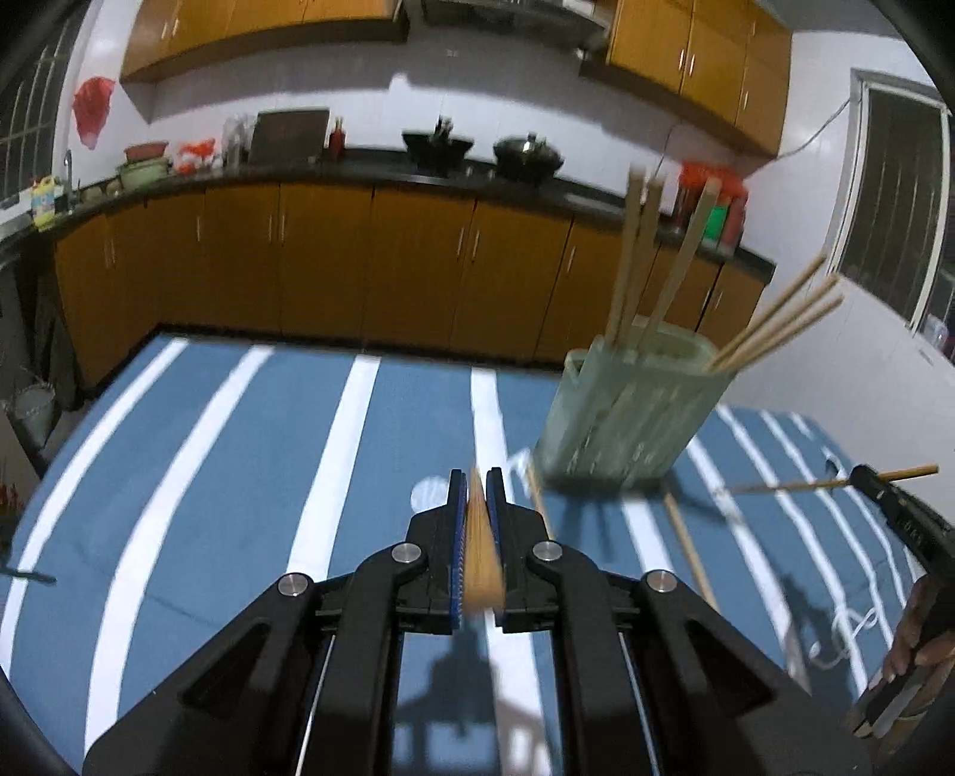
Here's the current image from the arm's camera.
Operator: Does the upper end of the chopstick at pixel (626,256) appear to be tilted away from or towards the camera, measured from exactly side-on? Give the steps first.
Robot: Ends: upper (637,169); lower (609,344)
Axis, lower to upper (right, down, forward): [-0.14, -0.55, -0.83]
Result: Towards
